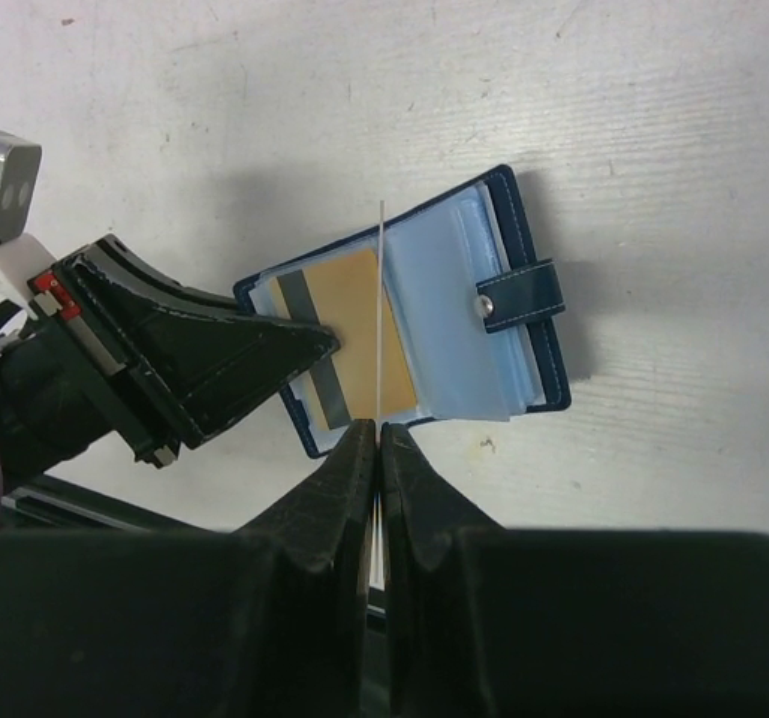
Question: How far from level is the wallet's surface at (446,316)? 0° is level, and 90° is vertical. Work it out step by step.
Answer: Normal (right, down, forward): [-0.68, 0.20, -0.70]
Up: [-0.50, 0.23, -0.83]
Result: 13 deg.

